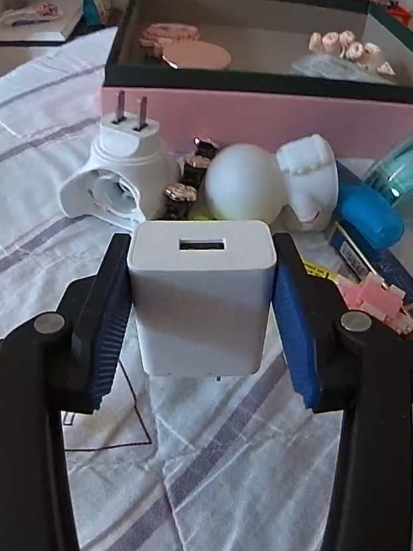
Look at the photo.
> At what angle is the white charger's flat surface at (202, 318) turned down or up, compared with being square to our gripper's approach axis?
down by 3°
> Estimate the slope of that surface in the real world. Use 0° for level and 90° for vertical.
73°
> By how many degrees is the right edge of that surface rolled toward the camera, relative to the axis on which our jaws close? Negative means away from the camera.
0
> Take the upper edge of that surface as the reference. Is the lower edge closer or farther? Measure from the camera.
farther
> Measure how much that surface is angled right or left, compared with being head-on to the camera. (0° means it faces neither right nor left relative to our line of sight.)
right by 2°
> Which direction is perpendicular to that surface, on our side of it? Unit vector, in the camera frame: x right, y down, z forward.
x=0.03, y=0.61, z=-0.79
